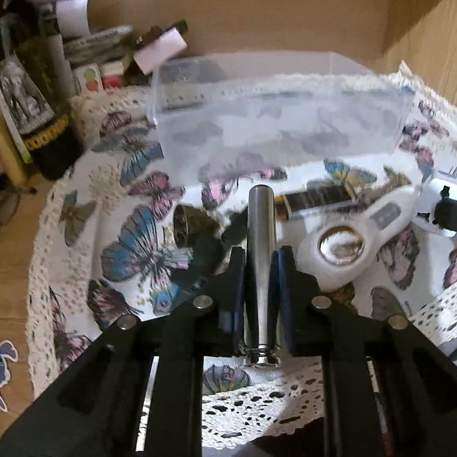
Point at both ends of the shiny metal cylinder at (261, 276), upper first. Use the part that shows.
(260, 184) and (262, 367)
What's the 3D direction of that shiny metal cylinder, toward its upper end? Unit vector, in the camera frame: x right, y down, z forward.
x=0.07, y=-0.82, z=0.57
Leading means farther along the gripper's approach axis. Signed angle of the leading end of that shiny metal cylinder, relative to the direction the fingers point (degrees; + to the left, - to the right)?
1
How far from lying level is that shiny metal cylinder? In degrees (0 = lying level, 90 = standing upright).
1 deg
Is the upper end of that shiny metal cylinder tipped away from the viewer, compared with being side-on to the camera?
Yes
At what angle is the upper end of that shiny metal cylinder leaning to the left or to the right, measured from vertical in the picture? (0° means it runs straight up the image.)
Left by 1 deg
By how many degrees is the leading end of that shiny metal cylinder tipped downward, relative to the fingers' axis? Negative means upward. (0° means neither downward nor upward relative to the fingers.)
-31
